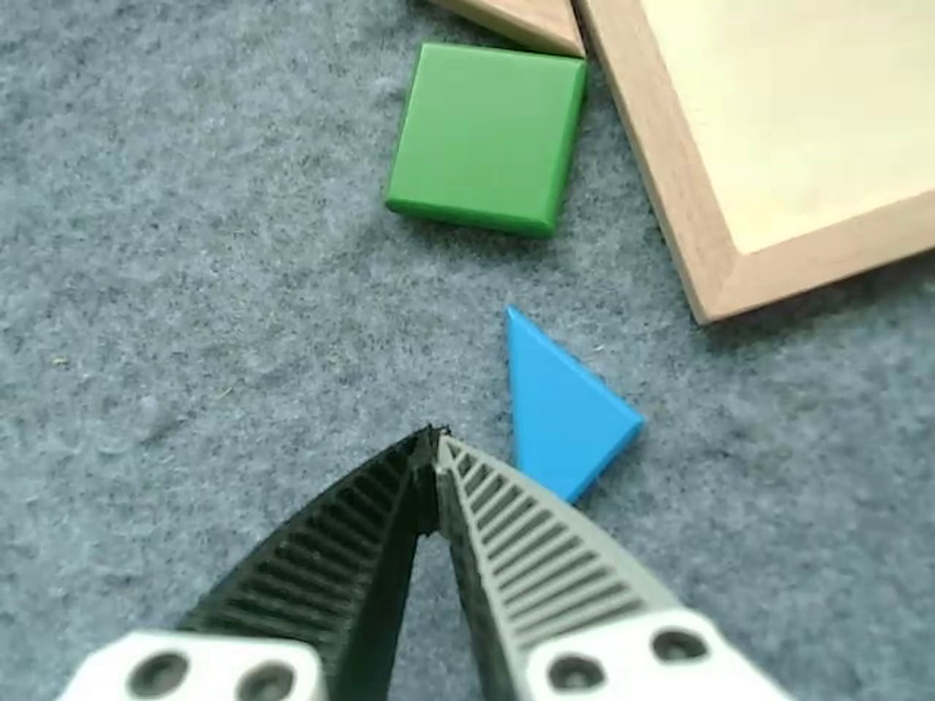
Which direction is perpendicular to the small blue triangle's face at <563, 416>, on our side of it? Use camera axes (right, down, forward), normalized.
(-0.18, -0.10, -0.98)
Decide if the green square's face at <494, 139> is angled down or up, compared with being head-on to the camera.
Up.
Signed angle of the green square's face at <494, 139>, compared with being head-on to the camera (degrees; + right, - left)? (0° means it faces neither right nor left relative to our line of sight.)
-8
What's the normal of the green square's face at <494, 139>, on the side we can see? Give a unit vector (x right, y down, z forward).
(-0.16, -0.08, -0.98)
